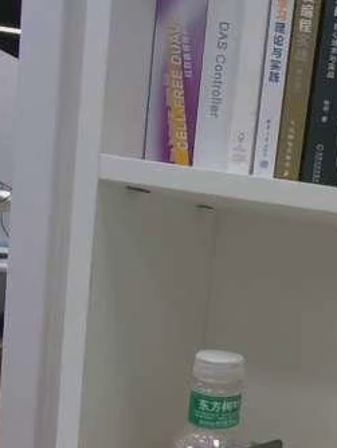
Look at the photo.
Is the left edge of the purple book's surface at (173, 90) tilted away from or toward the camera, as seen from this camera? away from the camera
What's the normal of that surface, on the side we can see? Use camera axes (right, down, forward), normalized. (-0.43, -0.05, -0.90)
